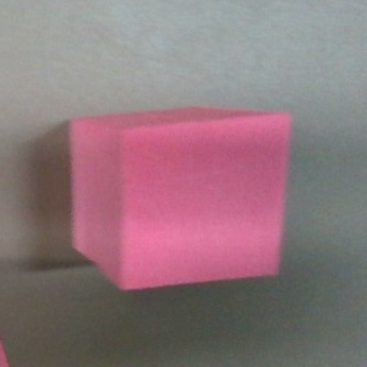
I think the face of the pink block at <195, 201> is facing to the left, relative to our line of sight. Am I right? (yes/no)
no
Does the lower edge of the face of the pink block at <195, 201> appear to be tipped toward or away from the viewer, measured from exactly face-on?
away
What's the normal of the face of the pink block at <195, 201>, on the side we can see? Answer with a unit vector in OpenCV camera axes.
[0.44, 0.16, -0.88]
